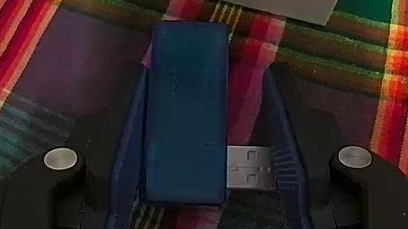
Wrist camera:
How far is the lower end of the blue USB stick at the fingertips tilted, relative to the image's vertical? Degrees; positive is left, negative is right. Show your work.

Ends: lower (187, 205); upper (186, 22)
Result: 0

